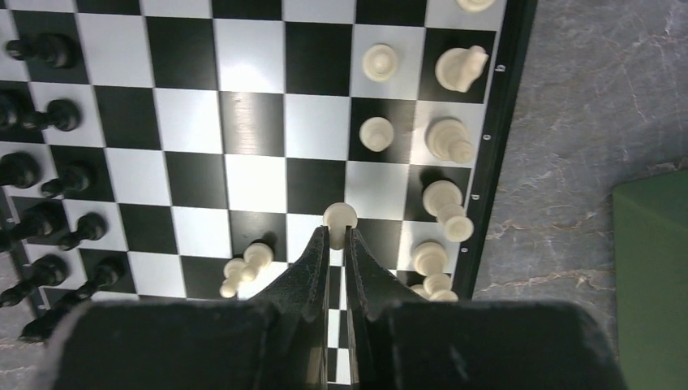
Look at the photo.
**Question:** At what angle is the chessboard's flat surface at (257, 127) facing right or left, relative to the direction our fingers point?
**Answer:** Left by 4 degrees.

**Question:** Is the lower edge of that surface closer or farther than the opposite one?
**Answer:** Farther.

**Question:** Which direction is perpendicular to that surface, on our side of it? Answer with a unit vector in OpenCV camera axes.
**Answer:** x=-0.05, y=0.37, z=-0.93

